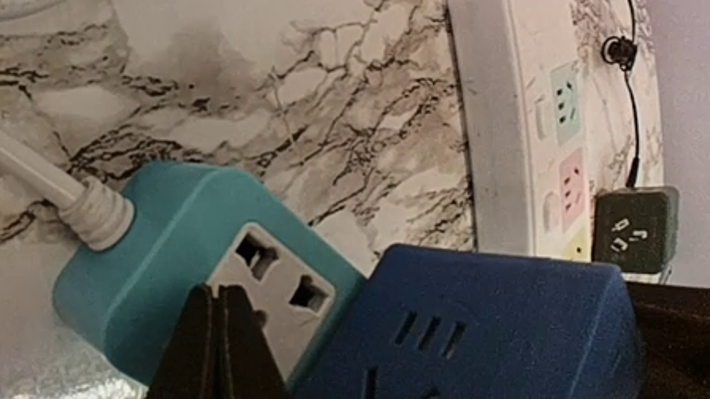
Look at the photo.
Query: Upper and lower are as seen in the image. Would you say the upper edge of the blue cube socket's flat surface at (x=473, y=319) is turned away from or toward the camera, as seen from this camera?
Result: away from the camera
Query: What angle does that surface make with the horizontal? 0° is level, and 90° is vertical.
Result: 89 degrees
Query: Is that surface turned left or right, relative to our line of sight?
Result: left
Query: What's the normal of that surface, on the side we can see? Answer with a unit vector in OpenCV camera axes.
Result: x=-0.52, y=-0.58, z=-0.62
